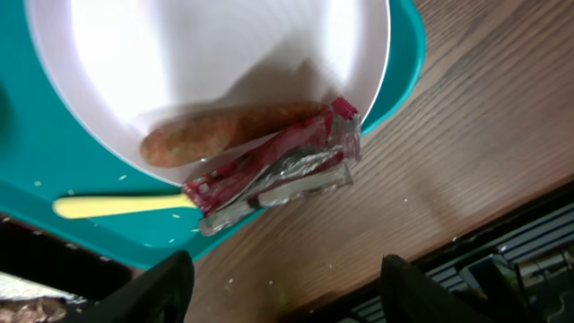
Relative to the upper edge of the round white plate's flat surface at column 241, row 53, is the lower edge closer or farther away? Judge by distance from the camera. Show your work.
Normal (right, down, forward): [0.08, 0.59, -0.81]
Result: Farther away
